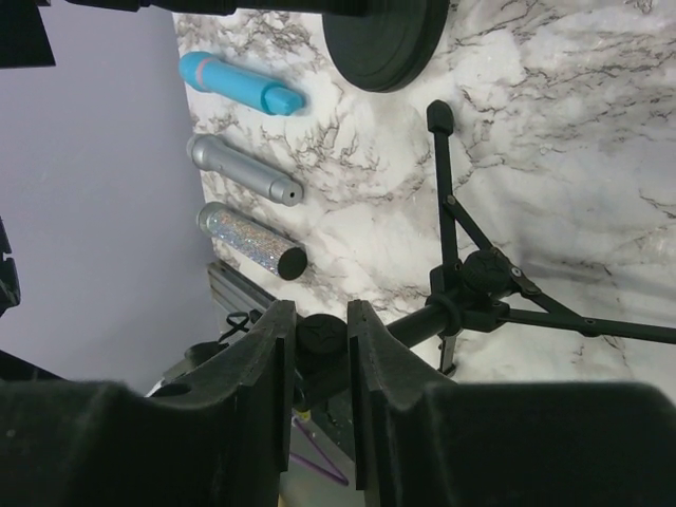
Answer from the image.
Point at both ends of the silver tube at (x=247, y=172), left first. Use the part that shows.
(x=187, y=142) and (x=302, y=199)
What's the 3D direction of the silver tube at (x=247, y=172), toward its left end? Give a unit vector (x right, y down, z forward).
[-0.65, -0.38, 0.66]
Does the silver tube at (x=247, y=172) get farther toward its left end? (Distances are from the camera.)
yes
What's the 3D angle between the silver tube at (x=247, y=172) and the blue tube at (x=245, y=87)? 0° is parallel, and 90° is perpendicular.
4°
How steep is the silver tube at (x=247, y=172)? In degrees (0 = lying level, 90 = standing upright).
5°
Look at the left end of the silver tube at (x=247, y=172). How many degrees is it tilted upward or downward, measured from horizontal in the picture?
upward by 26°
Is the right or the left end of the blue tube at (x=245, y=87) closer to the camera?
the right end
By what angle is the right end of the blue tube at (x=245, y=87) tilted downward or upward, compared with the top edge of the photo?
downward by 20°
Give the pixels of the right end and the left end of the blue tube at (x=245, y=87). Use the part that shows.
(x=305, y=109) and (x=179, y=63)
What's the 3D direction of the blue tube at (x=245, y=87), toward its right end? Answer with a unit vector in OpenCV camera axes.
[0.66, 0.44, -0.61]
